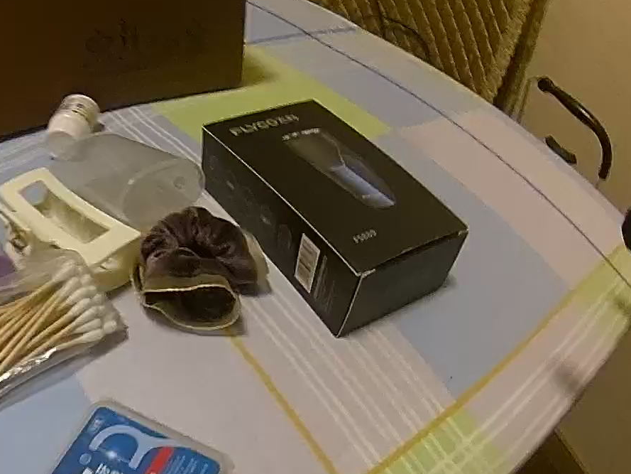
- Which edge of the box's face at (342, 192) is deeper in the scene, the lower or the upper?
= upper
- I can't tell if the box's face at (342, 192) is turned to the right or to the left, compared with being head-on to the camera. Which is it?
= right
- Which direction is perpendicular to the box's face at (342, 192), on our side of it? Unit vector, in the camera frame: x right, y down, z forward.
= [0.18, -0.73, -0.66]
